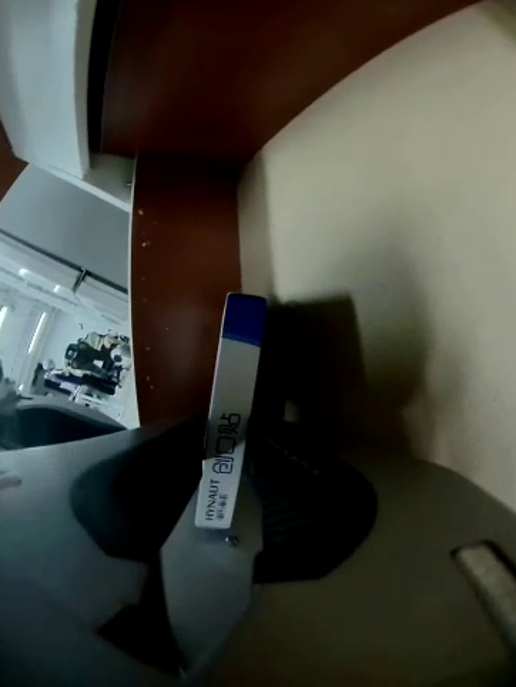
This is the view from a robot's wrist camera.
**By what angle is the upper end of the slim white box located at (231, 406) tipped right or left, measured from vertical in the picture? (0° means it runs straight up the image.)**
9 degrees right

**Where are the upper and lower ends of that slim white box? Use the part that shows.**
(247, 295) and (210, 529)

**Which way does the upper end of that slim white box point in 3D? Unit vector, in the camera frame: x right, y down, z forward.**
(0.14, -0.99, 0.01)

